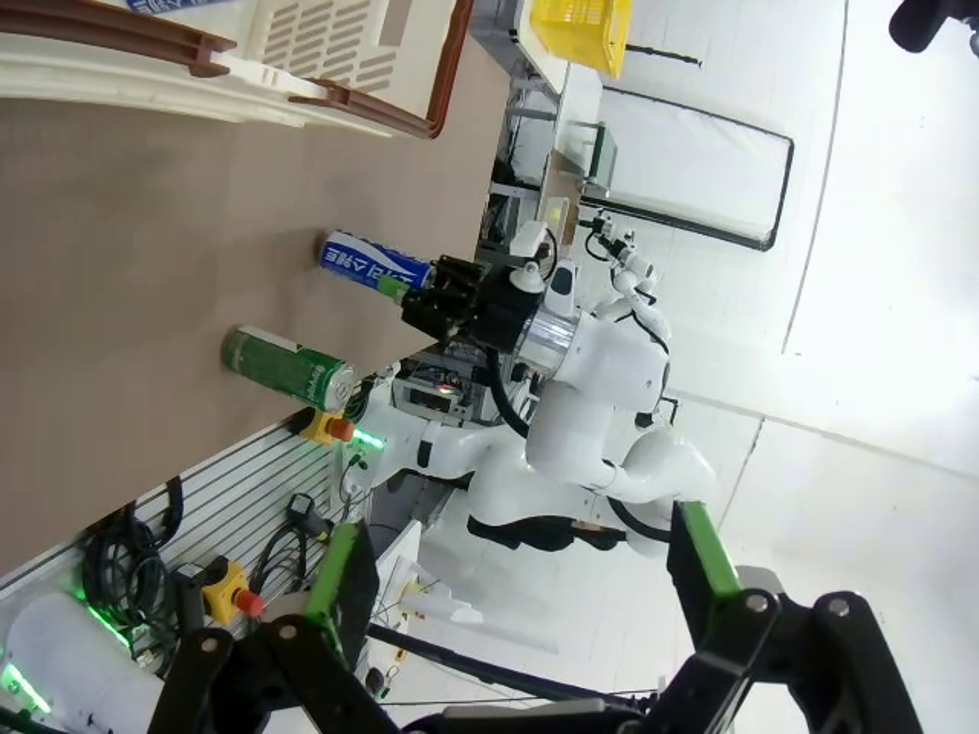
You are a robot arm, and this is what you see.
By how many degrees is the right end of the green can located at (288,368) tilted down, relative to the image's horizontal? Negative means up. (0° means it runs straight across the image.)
23

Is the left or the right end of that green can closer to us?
Right

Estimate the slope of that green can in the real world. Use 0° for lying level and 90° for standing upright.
86 deg

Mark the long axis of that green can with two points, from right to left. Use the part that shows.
(351,394) and (225,341)

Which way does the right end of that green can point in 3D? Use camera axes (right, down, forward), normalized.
(0.92, 0.33, -0.22)

